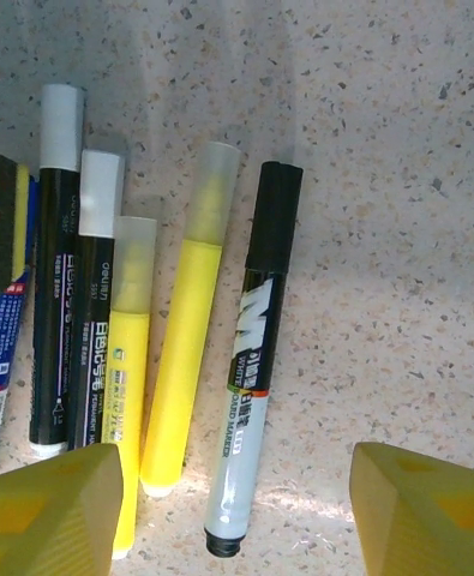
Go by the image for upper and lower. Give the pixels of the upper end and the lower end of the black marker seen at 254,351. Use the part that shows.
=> 282,163 and 223,557
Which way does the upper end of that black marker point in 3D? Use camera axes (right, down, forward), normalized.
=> (0.14, -0.99, -0.07)
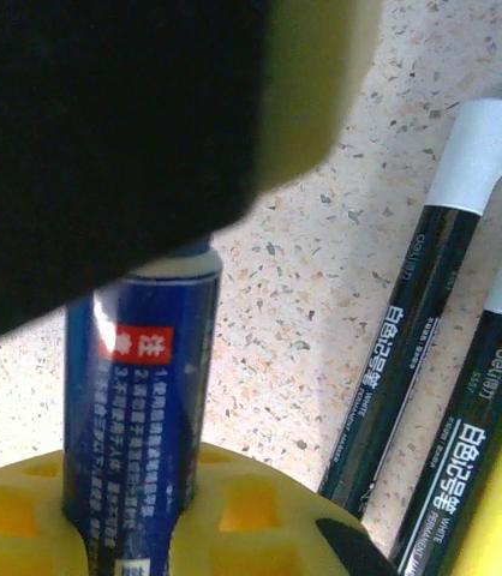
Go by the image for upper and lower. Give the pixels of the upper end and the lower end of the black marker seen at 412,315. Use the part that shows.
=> 497,100 and 336,506
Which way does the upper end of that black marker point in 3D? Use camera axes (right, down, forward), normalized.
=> (0.30, -0.95, -0.10)
